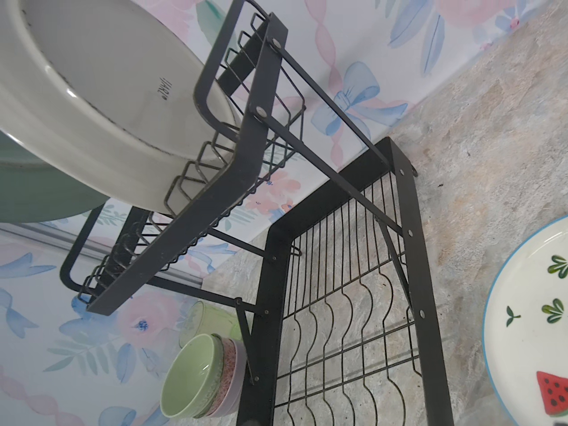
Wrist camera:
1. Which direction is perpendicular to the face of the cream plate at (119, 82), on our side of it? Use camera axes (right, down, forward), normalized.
x=0.63, y=-0.46, z=-0.62
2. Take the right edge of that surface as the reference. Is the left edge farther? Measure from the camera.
no
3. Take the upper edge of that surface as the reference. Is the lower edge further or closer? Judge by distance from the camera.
closer
